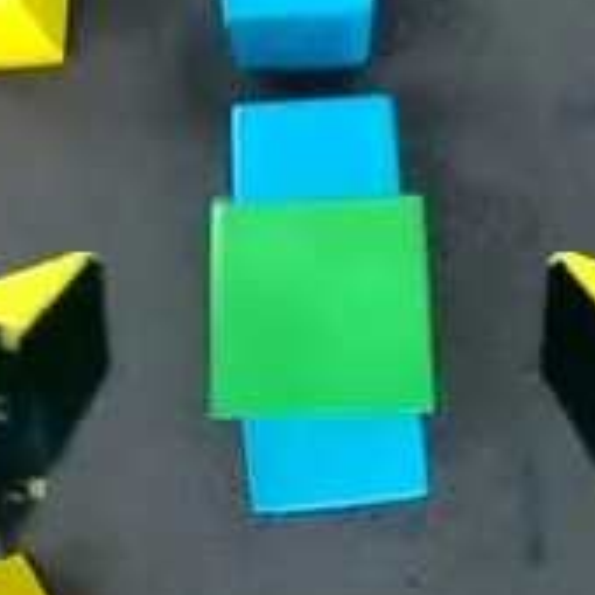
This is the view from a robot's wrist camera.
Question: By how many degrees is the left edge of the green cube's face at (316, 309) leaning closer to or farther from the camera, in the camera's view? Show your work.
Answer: Normal (right, down, forward): [-0.06, -0.03, -1.00]
Result: 2° farther from the camera

